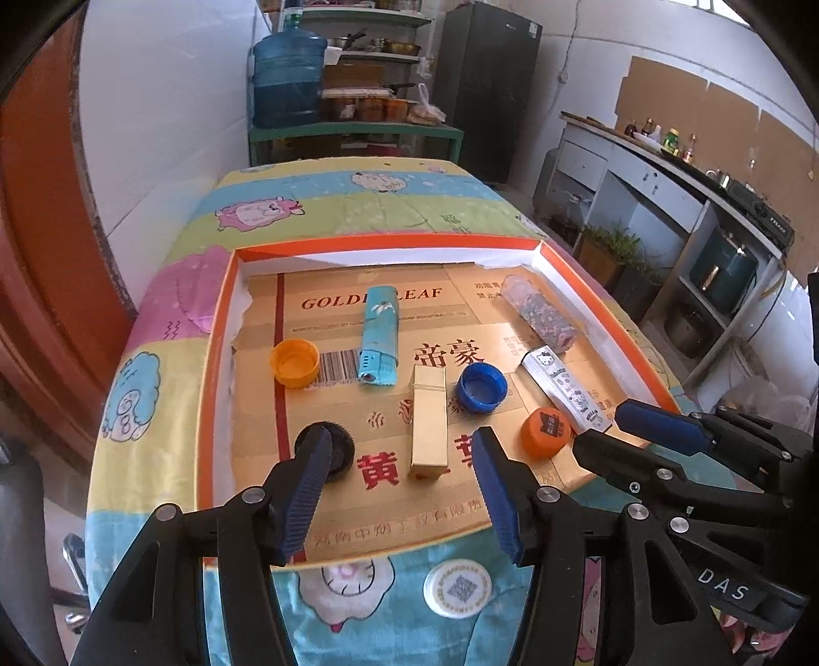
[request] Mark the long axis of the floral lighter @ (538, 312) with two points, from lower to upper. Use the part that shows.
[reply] (570, 348) and (504, 277)
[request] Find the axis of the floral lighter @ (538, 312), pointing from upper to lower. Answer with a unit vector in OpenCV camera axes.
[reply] [0.39, 0.67, -0.64]
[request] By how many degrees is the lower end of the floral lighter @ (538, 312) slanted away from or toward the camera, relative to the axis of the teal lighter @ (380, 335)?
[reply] away from the camera by 14°
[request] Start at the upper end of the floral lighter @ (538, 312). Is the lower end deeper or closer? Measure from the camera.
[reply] closer
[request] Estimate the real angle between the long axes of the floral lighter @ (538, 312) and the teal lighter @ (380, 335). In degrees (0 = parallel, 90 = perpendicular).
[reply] 22°
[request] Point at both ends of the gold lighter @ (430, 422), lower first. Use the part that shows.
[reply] (429, 478) and (429, 365)
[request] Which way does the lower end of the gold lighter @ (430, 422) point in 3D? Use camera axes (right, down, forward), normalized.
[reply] [-0.03, 0.73, -0.69]
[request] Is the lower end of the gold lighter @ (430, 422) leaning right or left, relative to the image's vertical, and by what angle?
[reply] 0°
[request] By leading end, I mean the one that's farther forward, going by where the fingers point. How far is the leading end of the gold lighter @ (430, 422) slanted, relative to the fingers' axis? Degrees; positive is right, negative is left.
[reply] 3
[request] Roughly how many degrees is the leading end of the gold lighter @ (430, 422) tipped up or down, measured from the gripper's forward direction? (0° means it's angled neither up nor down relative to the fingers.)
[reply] up by 35°
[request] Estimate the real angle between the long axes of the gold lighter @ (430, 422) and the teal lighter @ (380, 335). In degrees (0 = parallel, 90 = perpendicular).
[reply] 2°
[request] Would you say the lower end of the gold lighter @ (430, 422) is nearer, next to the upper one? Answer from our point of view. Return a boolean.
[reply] true
